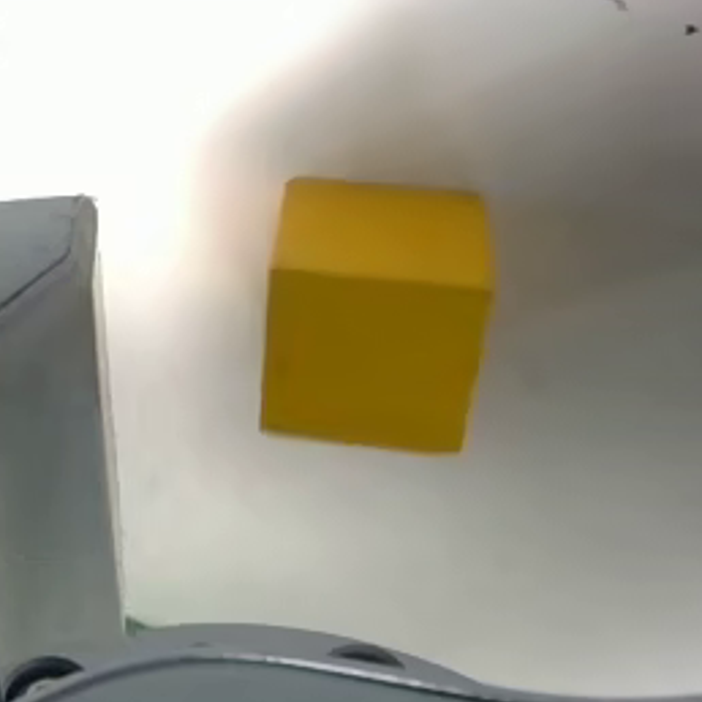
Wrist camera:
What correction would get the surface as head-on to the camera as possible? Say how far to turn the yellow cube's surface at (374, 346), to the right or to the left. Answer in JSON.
{"turn": "right", "degrees": 3}
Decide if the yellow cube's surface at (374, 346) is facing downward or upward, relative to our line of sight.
down
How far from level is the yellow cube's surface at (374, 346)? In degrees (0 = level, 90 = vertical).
5 degrees
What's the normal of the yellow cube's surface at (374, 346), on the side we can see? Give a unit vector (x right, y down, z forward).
(-0.06, 0.51, -0.86)
